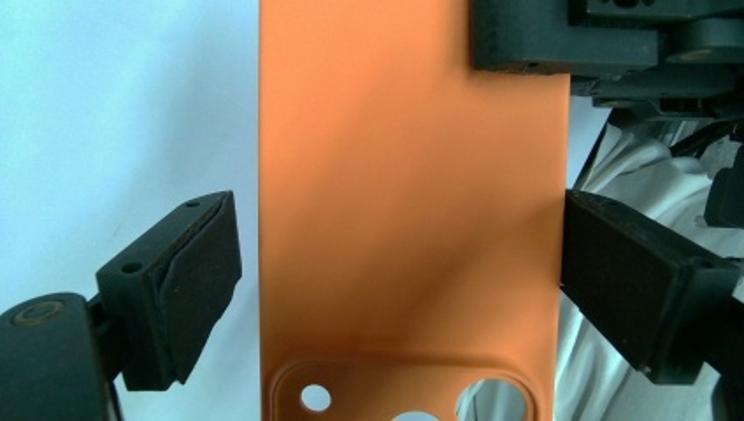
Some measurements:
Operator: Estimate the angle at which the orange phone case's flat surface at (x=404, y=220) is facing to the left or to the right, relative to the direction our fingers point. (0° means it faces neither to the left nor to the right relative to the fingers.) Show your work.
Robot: Normal (right, down, forward): x=0.01, y=0.06, z=-1.00
Fingers: x=0.00, y=-0.30, z=0.95
Result: right by 1 deg
